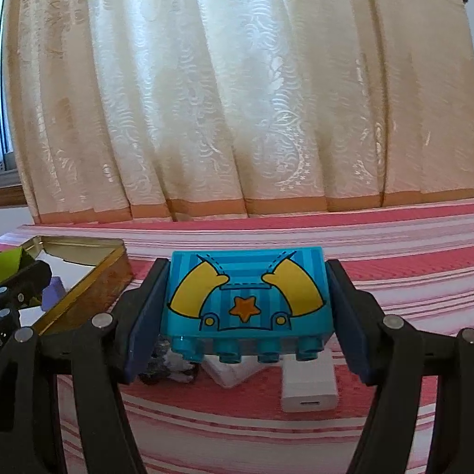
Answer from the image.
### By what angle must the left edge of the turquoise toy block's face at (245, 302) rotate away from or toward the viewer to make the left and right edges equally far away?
Turn it toward the viewer by 4 degrees

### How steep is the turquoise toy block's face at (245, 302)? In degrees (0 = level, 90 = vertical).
31 degrees

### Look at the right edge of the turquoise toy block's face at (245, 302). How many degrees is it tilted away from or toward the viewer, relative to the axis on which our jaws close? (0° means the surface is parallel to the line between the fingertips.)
Toward the viewer by 4 degrees

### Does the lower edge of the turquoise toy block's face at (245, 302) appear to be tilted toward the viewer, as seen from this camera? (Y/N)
Y

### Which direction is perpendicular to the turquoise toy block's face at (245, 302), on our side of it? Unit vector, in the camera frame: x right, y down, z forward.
(-0.09, -0.58, -0.81)

